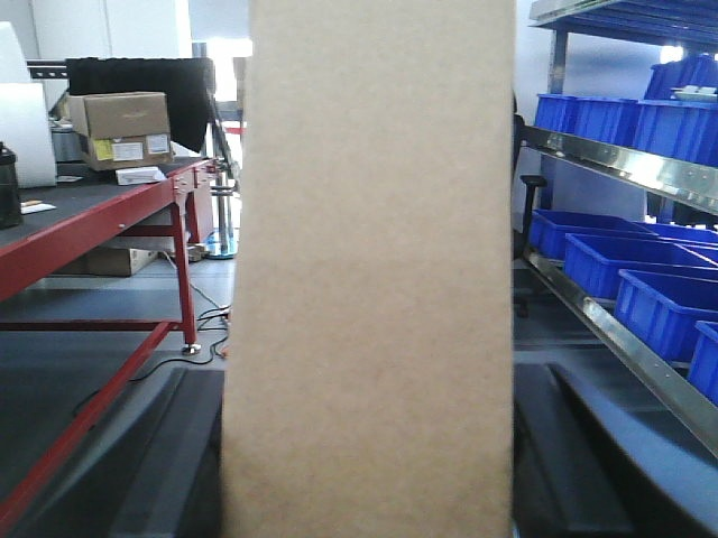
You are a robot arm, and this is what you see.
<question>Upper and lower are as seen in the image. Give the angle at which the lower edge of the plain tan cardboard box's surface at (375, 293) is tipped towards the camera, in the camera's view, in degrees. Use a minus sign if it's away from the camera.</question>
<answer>0</answer>
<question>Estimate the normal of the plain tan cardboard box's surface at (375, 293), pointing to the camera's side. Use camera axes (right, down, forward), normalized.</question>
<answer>[-0.02, -0.04, -1.00]</answer>
